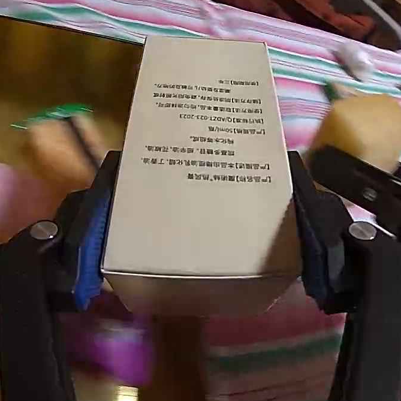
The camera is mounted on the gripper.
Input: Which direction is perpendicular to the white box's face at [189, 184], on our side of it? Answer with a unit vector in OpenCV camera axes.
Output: (0.06, -0.46, -0.88)
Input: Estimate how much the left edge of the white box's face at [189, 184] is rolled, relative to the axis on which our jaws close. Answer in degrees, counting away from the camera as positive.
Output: -3
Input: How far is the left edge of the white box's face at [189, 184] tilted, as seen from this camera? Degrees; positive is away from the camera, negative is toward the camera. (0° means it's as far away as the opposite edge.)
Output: -2
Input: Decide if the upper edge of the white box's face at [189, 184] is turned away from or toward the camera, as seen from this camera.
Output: Away from the camera
